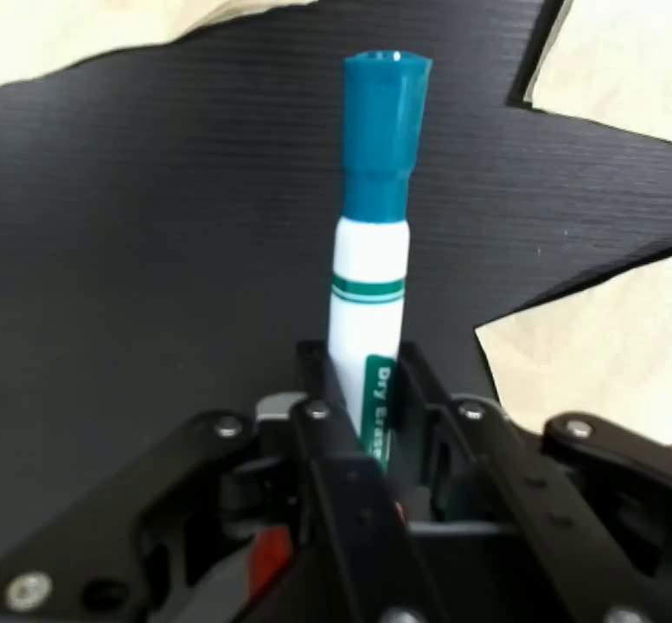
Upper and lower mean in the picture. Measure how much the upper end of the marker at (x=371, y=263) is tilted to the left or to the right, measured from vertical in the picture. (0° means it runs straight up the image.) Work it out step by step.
Ends: upper (x=382, y=51); lower (x=360, y=463)
Result: Right by 3°

